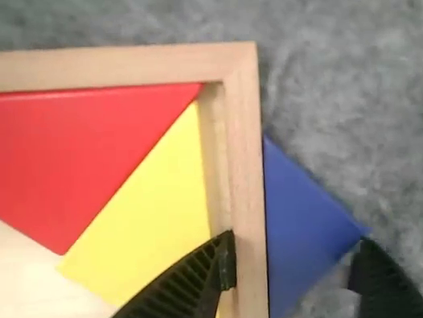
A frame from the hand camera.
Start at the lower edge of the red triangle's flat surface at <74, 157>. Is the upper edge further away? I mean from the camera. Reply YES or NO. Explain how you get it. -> Normal (right, down, forward): x=-0.01, y=0.31, z=-0.95
Result: NO
